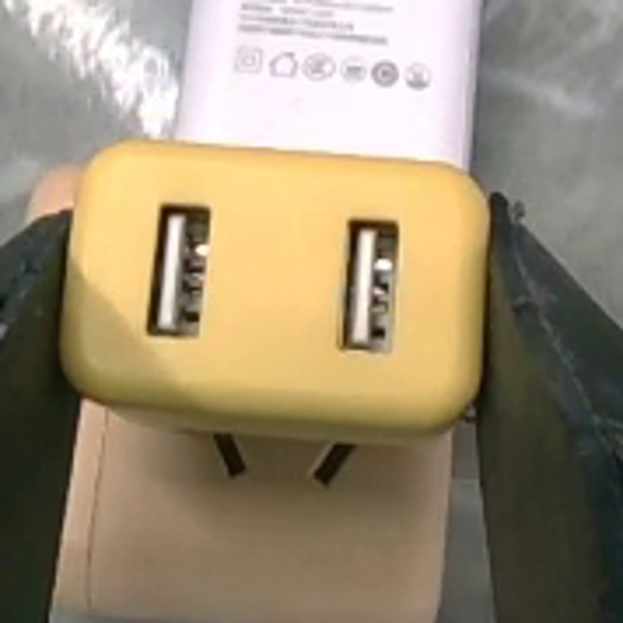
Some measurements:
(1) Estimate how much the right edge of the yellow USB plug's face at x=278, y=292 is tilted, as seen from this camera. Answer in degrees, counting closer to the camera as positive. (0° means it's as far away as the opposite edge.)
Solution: 3
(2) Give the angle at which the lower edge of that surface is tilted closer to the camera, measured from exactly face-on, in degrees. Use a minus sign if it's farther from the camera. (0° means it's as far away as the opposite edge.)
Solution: 9
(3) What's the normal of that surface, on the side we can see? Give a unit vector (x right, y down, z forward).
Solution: [-0.03, -0.15, -0.99]
